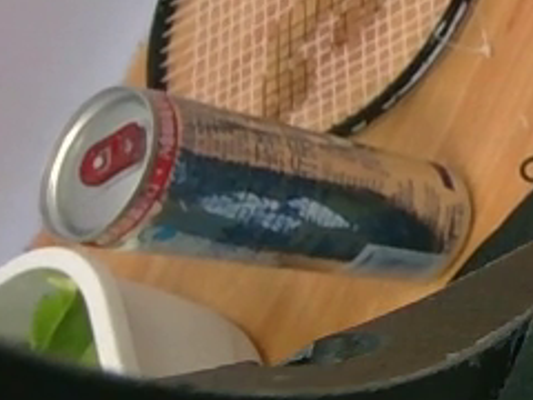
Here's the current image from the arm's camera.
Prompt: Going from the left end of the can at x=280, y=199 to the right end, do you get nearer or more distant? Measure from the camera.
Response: more distant

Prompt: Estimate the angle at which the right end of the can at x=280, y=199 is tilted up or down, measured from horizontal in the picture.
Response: down by 10 degrees

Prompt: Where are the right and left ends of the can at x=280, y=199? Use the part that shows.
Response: x=468, y=234 and x=51, y=157

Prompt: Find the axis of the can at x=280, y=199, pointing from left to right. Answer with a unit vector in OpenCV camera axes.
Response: (0.82, 0.21, 0.52)

